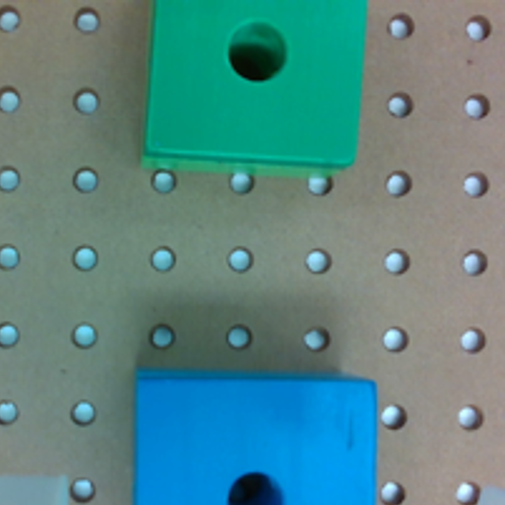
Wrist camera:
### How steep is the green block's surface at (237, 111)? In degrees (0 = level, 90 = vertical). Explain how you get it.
Normal (right, down, forward): x=0.21, y=-0.04, z=-0.98
Up: x=0.21, y=-0.04, z=-0.98
Result: 0°

